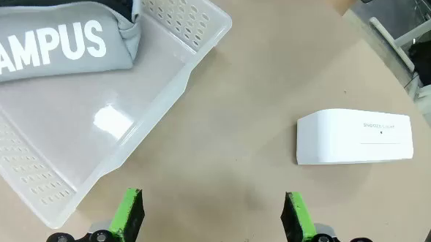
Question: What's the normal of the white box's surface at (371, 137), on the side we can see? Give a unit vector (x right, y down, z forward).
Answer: [0.19, -0.16, -0.97]

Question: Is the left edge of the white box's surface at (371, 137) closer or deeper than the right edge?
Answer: Closer

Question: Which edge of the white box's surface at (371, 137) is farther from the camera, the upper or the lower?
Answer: The upper edge

